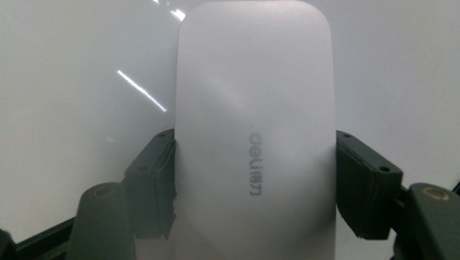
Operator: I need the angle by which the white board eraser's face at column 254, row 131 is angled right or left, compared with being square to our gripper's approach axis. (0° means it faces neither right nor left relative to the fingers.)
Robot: 1° left
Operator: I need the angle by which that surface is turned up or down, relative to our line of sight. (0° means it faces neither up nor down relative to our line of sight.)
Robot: 3° up
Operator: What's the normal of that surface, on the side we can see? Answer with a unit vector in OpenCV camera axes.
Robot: x=-0.01, y=-0.06, z=-1.00
